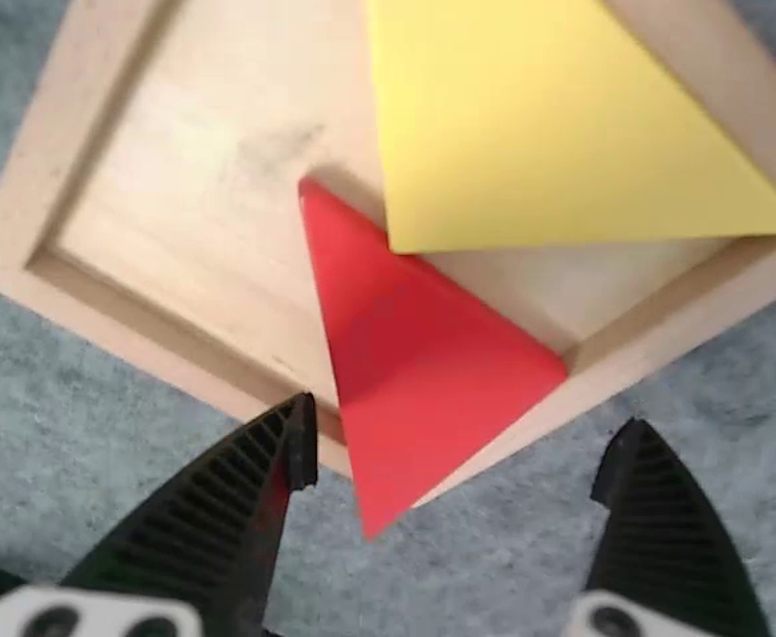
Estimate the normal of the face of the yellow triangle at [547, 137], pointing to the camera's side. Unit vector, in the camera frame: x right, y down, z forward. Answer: [-0.06, 0.63, -0.78]
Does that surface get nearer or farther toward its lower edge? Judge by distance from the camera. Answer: farther
